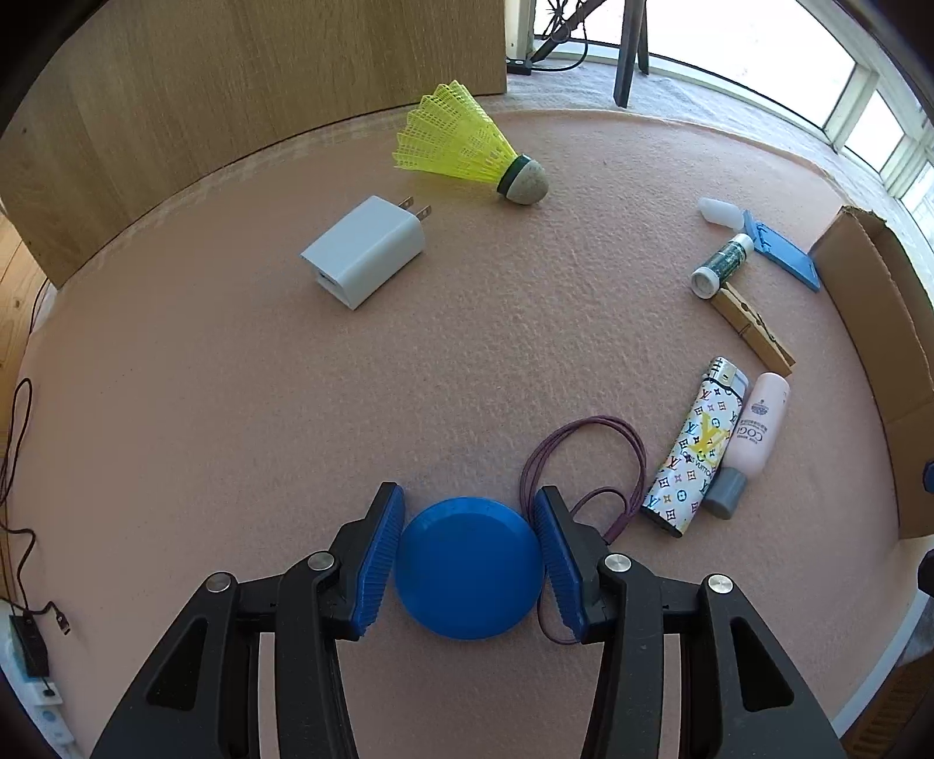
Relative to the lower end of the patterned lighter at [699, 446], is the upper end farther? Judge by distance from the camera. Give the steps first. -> Ends: upper [729, 360]; lower [661, 528]
Axis, lower to upper (right, down, forward): [0.60, -0.75, 0.30]
Result: yes
